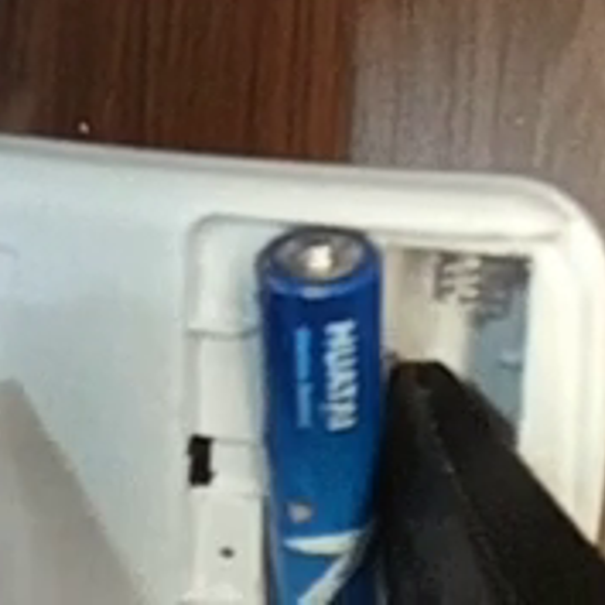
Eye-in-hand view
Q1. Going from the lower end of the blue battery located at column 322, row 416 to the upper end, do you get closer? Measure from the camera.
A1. yes

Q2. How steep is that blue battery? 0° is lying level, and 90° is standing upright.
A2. 34 degrees

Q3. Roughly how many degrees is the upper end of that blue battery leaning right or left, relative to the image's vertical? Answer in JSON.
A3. {"direction": "none", "degrees": 0}

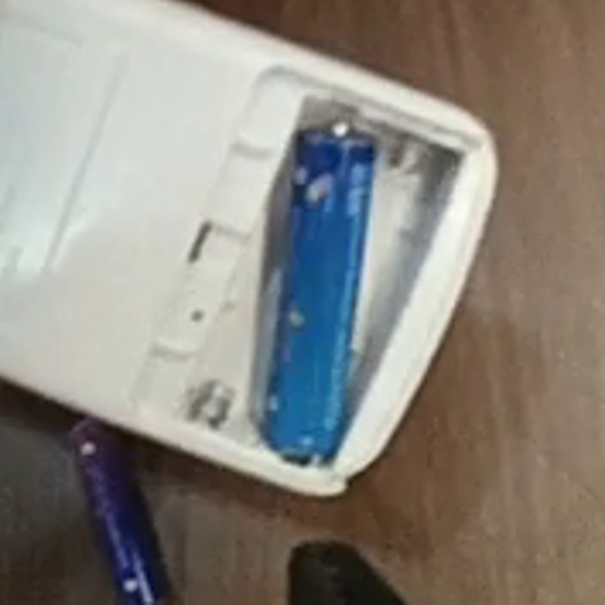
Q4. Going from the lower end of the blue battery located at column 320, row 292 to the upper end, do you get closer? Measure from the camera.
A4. yes

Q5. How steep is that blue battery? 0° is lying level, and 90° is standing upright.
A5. 23 degrees

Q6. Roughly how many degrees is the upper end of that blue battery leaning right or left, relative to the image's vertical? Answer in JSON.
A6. {"direction": "right", "degrees": 6}

